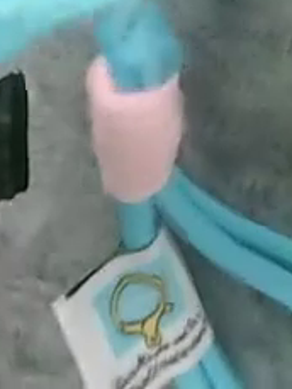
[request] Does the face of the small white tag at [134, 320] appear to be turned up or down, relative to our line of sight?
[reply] Down
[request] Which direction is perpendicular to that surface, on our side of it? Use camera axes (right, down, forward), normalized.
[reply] [0.16, 0.24, -0.96]
